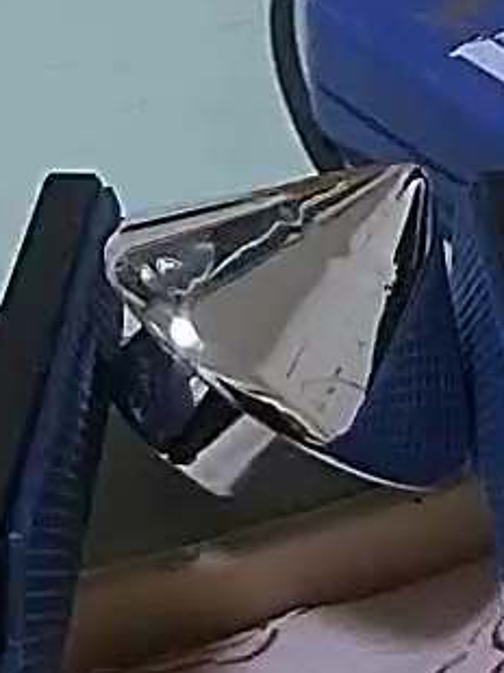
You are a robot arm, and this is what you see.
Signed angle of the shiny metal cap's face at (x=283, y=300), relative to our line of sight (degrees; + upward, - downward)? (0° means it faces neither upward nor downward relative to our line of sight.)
33

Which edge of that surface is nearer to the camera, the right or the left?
left

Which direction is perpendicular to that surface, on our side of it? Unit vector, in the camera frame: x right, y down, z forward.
[0.18, -0.52, -0.84]

